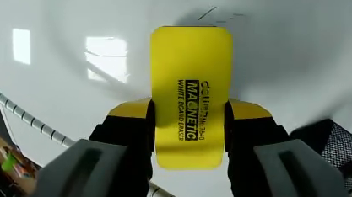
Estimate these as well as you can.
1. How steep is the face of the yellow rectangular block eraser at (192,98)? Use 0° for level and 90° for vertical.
6°
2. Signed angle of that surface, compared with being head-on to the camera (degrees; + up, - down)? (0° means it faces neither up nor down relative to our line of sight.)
-18
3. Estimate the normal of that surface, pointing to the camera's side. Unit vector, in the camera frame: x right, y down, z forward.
x=-0.09, y=0.32, z=-0.94
